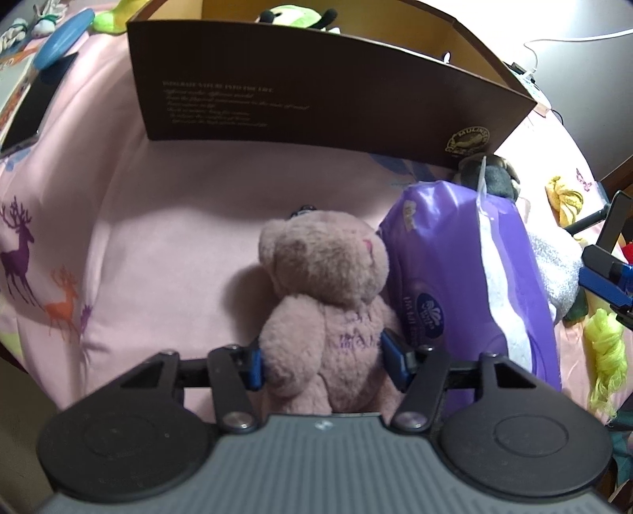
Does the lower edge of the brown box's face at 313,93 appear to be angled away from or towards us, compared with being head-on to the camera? away
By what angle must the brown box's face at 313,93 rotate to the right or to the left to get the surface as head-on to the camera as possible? turn it left by 3 degrees
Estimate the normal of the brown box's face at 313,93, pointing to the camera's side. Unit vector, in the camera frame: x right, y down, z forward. x=0.05, y=0.96, z=-0.29
